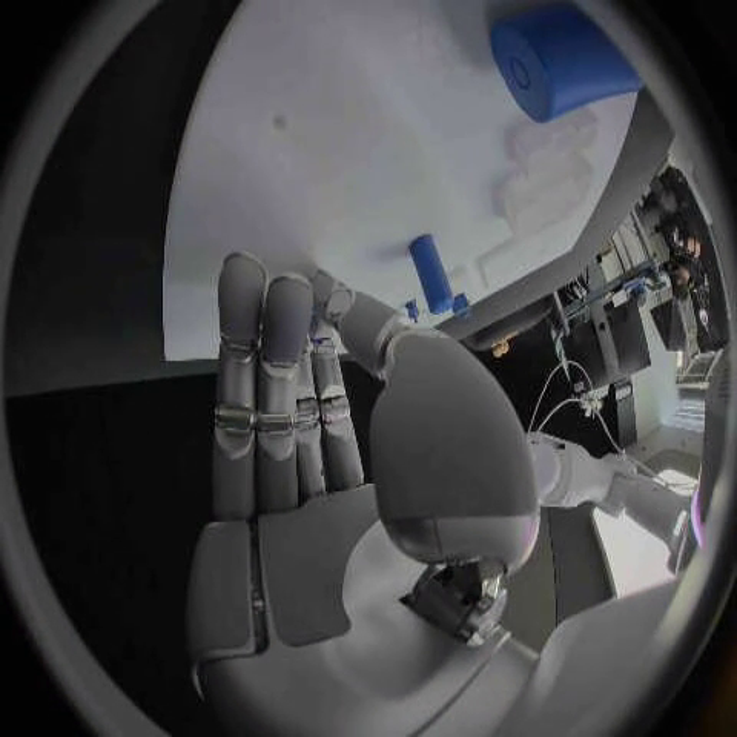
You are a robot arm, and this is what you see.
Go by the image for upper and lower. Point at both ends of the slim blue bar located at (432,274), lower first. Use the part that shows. (444,312) and (418,238)
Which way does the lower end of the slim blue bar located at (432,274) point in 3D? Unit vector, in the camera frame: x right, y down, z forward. x=0.26, y=0.94, z=-0.20
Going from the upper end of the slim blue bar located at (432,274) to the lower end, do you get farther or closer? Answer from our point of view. closer
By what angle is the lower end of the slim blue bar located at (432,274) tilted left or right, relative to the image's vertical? right by 20 deg
